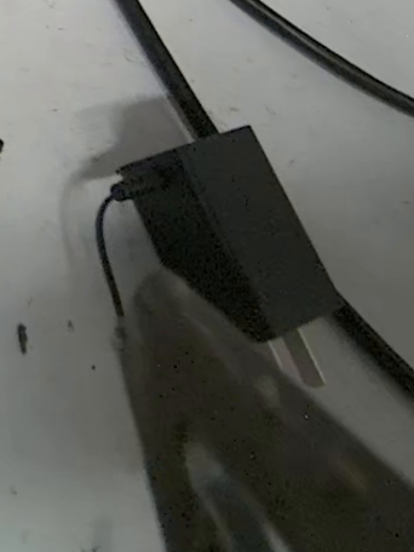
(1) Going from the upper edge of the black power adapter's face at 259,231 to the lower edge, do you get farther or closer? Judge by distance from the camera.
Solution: closer
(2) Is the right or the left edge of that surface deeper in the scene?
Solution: right
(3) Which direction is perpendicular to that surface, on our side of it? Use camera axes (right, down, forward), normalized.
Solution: x=0.70, y=-0.20, z=-0.68
